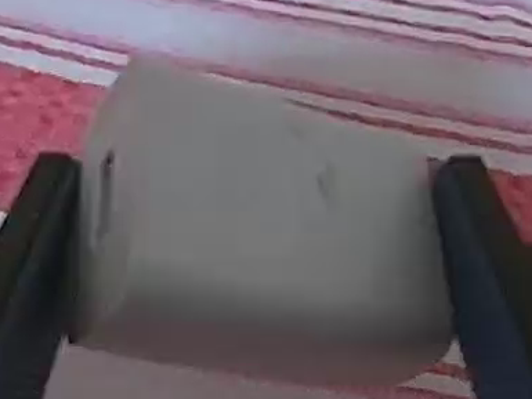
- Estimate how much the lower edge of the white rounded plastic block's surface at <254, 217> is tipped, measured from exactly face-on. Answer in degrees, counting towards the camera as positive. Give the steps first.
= Normal (right, down, forward): x=0.48, y=-0.42, z=-0.77
Result: 27
